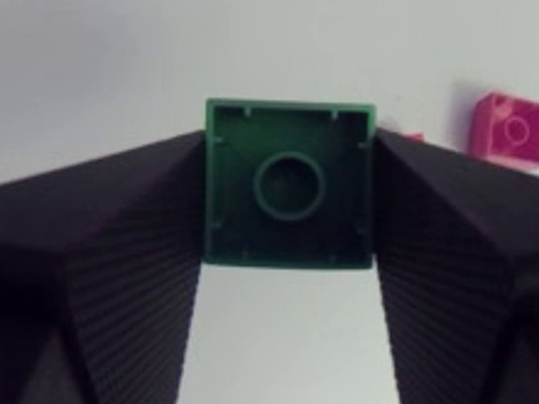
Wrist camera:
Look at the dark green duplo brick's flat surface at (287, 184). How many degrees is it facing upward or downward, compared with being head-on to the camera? 10 degrees downward
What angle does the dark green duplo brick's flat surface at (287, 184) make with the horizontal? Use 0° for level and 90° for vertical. 19 degrees
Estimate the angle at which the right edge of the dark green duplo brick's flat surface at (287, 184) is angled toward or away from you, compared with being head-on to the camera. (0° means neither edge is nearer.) 2 degrees toward me
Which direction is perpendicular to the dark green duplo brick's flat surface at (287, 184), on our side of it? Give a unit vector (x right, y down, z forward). x=-0.06, y=0.20, z=-0.98
